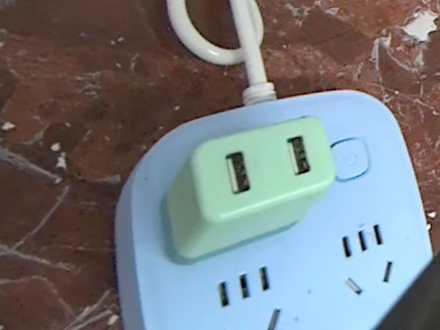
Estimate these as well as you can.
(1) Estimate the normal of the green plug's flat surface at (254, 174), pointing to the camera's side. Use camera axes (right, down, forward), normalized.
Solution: (0.21, -0.29, -0.93)
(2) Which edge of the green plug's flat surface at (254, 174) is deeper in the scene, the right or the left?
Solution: right
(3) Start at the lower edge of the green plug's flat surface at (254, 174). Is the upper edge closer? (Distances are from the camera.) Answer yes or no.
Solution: no
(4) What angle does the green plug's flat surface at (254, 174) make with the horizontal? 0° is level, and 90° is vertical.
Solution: 1°
